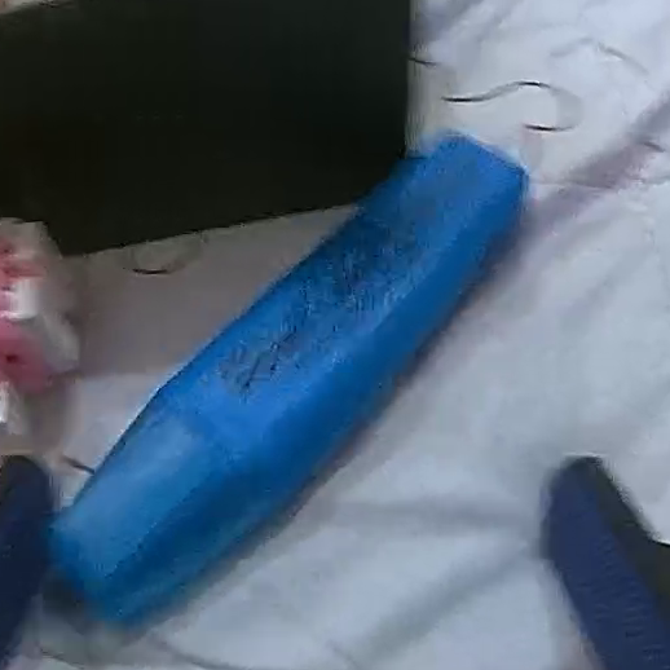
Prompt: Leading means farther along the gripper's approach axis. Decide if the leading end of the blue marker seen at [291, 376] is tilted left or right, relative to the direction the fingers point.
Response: right

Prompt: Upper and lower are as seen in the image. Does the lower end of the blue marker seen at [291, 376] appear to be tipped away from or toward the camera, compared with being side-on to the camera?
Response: toward the camera

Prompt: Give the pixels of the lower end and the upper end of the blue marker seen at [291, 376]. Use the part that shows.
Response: [77, 595] and [501, 151]

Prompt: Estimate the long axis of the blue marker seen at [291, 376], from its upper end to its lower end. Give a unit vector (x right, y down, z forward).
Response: x=-0.63, y=0.66, z=-0.41

